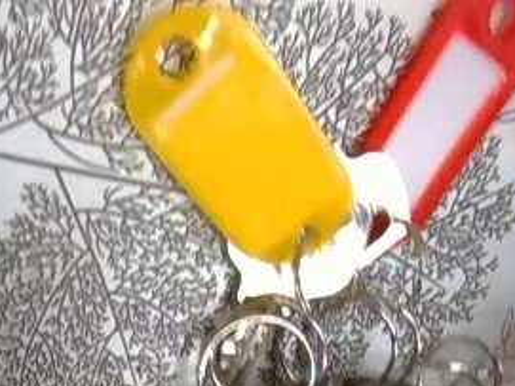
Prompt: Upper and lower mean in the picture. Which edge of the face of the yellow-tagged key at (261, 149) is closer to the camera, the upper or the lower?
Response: upper

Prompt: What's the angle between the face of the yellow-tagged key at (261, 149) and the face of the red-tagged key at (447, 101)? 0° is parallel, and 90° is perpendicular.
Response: 5 degrees

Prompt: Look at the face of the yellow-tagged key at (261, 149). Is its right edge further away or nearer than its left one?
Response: further away

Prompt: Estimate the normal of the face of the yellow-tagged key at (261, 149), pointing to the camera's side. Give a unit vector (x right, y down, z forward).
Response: (0.42, 0.35, -0.84)

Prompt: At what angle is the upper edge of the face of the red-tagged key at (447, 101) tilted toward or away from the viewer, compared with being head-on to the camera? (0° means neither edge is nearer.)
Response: 16 degrees toward

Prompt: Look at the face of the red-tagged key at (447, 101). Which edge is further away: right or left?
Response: right

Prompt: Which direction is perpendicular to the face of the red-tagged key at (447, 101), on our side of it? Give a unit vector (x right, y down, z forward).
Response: (0.45, 0.27, -0.85)

